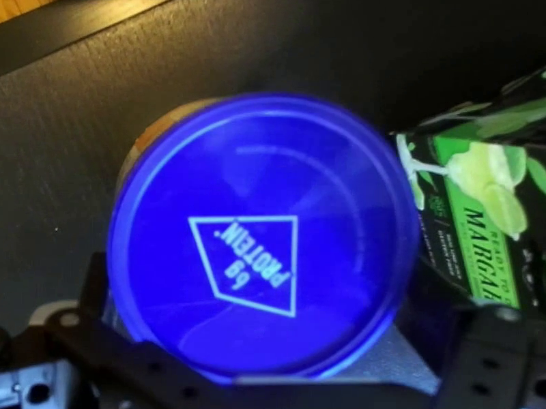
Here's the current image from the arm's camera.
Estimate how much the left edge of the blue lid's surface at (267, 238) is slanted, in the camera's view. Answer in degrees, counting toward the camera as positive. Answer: 15
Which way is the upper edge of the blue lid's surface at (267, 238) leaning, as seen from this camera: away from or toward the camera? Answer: Toward
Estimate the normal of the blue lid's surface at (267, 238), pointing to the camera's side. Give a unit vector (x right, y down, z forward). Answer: x=0.26, y=0.16, z=-0.95
